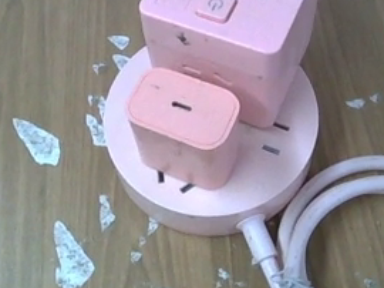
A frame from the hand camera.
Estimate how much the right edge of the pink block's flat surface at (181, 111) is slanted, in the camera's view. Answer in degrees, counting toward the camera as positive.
6
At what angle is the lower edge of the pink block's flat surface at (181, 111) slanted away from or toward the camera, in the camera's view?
Toward by 27 deg
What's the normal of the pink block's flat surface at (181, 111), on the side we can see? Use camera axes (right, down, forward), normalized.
[-0.08, -0.40, -0.91]
